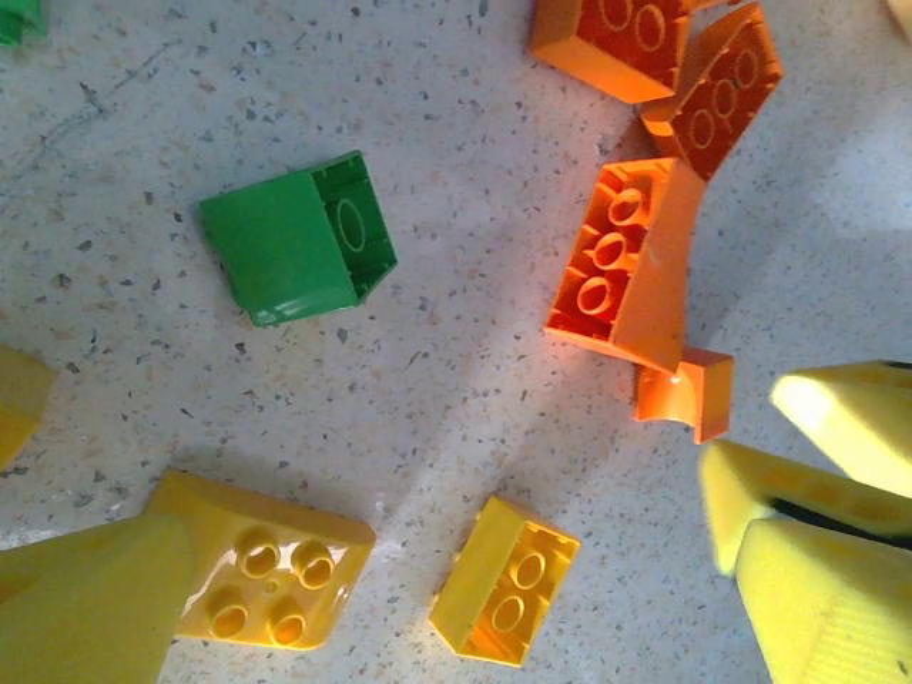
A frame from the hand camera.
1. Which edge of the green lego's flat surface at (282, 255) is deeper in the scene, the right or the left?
Left.
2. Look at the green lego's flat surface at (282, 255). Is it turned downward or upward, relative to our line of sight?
Down.
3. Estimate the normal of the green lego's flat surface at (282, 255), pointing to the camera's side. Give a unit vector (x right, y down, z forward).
(-0.22, 0.41, -0.89)
